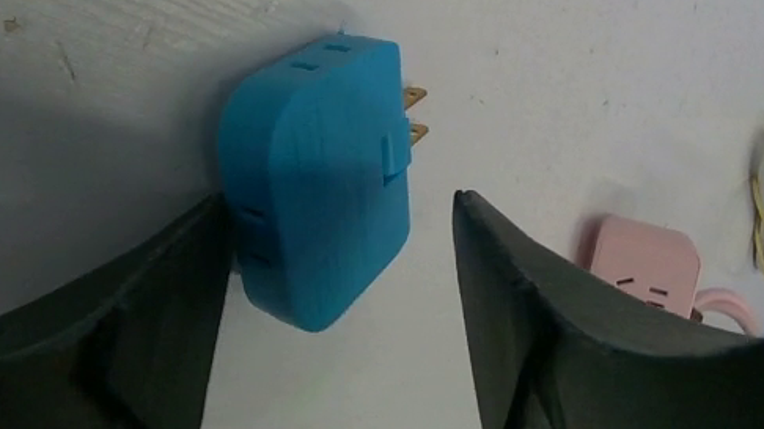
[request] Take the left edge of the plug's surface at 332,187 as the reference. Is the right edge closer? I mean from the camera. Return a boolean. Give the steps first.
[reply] Normal (right, down, forward): x=0.81, y=0.23, z=-0.54
Result: false
